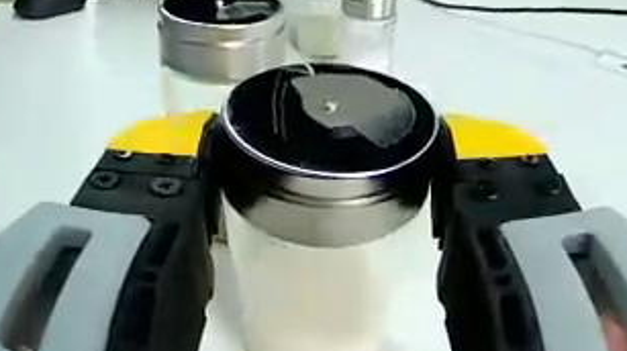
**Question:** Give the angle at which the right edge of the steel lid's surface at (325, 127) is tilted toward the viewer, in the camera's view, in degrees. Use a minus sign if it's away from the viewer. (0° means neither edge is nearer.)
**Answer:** -5

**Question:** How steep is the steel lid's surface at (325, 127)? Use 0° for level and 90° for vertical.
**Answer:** 5 degrees

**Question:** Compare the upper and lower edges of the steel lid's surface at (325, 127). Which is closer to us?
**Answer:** lower

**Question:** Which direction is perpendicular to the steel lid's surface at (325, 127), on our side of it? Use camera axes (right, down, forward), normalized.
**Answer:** (0.04, -0.71, -0.71)

